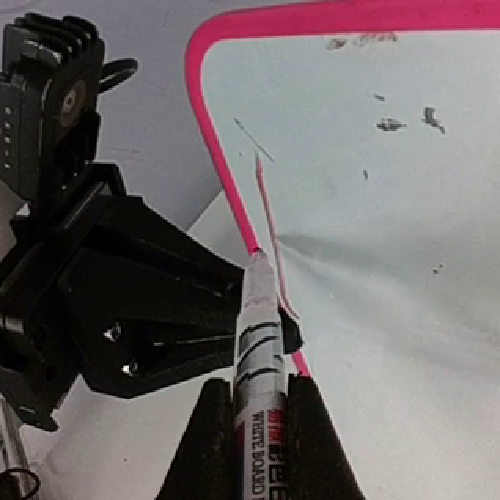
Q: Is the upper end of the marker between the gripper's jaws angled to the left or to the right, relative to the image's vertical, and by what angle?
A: 1 deg to the left
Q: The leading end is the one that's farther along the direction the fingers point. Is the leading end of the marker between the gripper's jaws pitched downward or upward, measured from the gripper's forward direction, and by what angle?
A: 14 deg downward
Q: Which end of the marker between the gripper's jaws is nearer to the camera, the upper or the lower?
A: the lower end
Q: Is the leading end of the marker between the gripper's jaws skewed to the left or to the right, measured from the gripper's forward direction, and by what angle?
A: 1 deg to the left
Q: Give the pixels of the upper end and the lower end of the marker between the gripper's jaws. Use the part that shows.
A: column 257, row 250 and column 263, row 499
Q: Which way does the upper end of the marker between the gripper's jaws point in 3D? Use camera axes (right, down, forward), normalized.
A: x=0.00, y=-0.43, z=0.90
